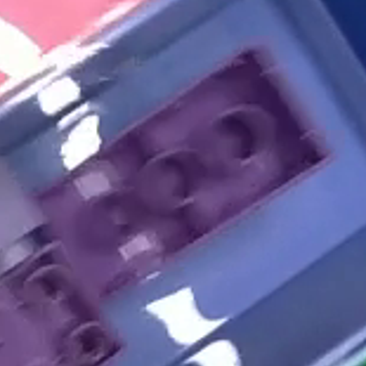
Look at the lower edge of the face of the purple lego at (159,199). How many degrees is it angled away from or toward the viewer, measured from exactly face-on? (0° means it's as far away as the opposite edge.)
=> 5 degrees away from the viewer
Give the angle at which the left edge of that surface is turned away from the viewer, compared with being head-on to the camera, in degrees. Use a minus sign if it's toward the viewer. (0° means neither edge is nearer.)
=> -3
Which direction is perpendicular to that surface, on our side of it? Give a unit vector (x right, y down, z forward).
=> [0.08, 0.07, -0.99]
